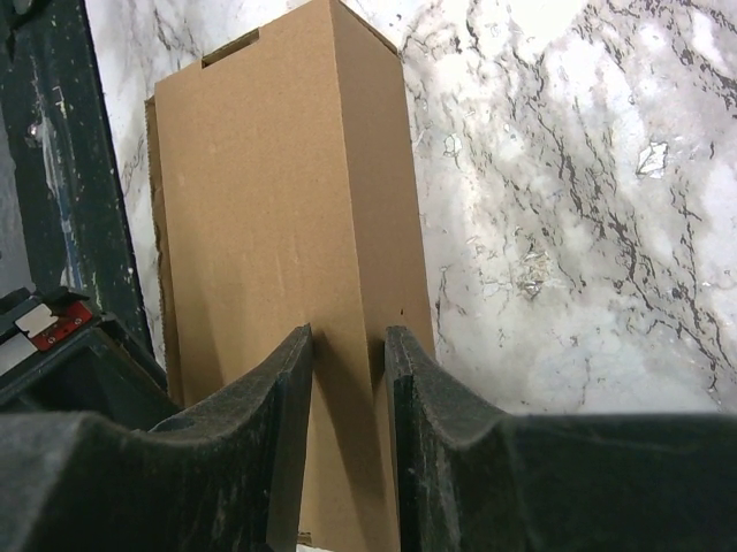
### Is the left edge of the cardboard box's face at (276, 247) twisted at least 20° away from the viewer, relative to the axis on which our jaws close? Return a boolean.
true

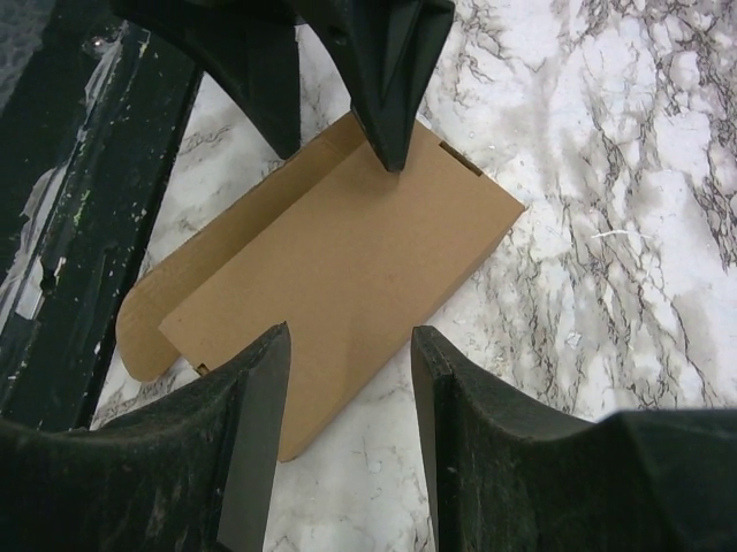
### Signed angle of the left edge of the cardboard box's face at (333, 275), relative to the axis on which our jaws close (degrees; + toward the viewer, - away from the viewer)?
0

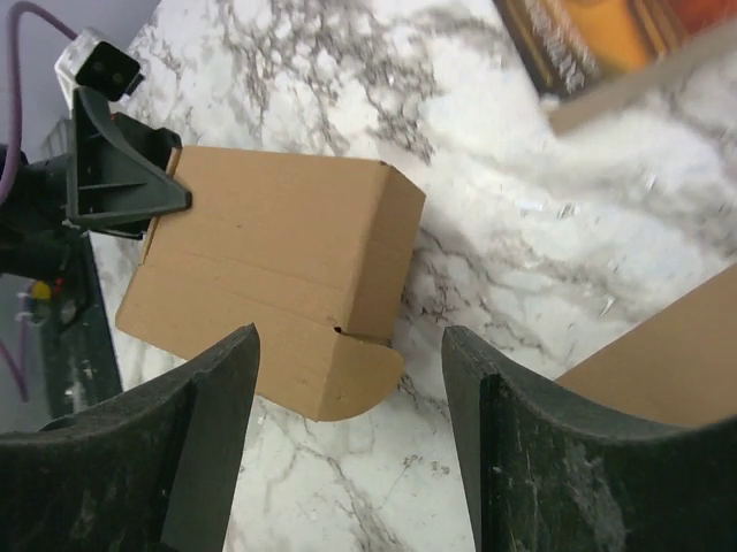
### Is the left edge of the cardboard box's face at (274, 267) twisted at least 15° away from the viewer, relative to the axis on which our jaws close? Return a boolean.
true

